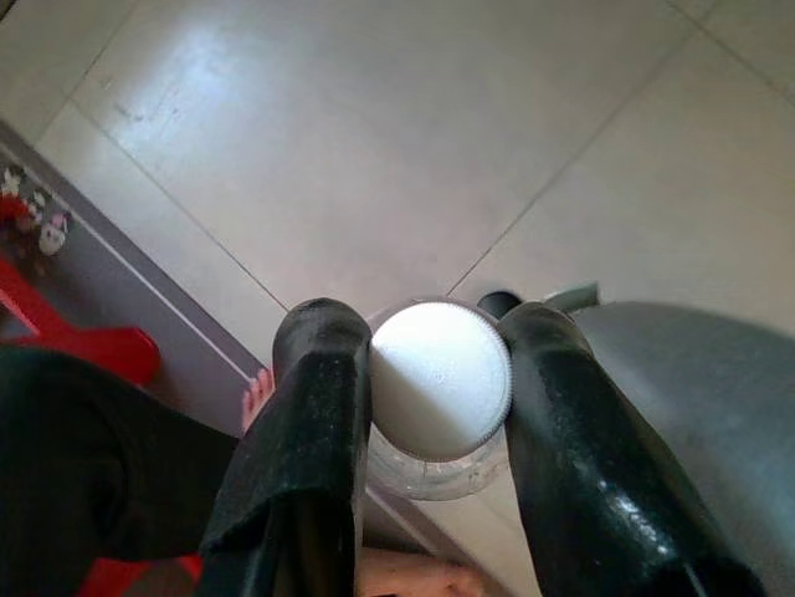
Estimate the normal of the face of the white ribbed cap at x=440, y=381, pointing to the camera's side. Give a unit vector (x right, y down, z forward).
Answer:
(-0.17, -0.21, -0.96)
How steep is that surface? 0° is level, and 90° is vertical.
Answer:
14°
